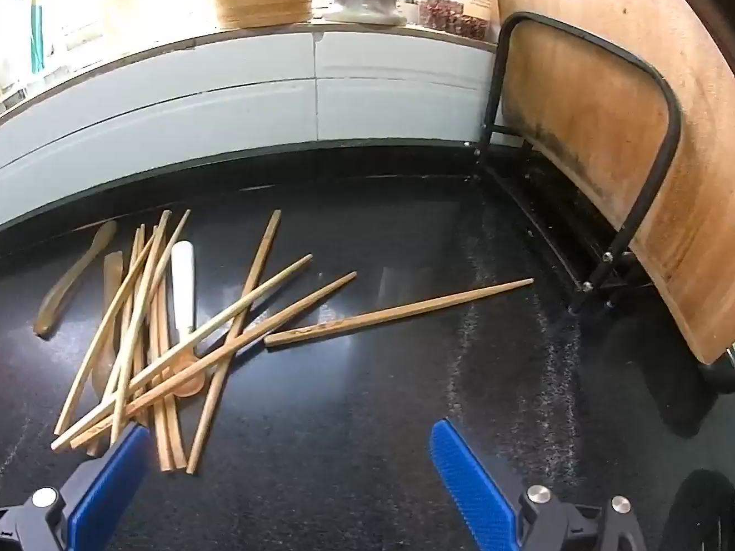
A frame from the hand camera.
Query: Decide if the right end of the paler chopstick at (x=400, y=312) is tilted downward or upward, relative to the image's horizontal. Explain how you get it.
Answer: Ends: right (x=533, y=281); left (x=264, y=343)
Result: up
